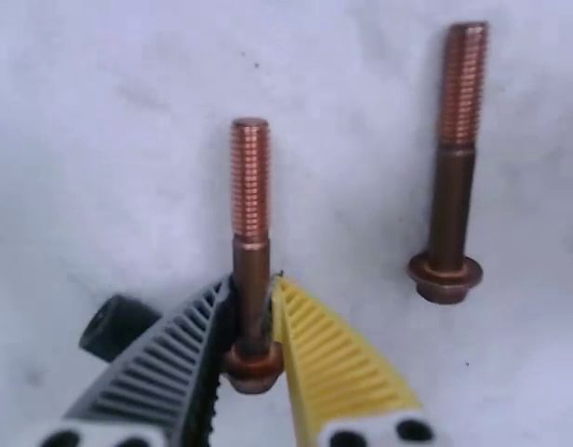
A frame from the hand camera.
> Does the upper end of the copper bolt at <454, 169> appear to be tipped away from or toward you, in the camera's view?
toward
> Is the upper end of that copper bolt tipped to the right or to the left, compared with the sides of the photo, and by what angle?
5° right
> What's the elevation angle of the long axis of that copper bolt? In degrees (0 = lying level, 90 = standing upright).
5°
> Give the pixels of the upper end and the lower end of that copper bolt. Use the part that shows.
<467, 22> and <443, 304>
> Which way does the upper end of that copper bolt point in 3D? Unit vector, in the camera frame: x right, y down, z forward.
x=-0.07, y=-0.91, z=-0.42
